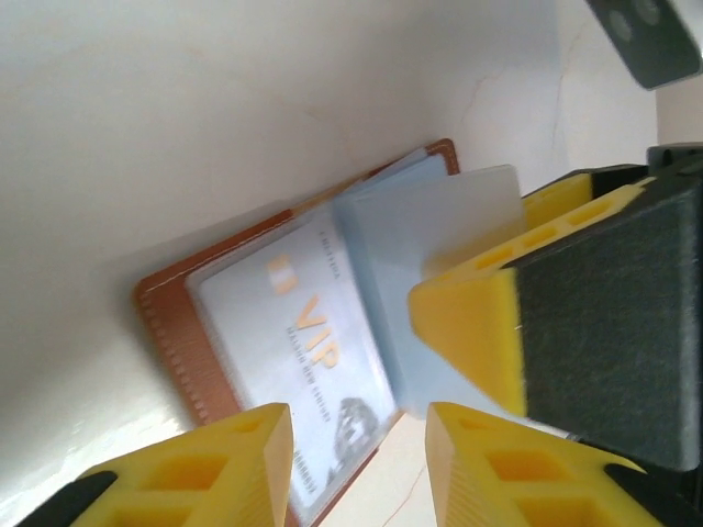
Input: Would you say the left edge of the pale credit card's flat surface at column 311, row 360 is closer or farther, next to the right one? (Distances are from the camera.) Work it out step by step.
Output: Normal (right, down, forward): x=0.69, y=0.00, z=-0.73
Result: closer
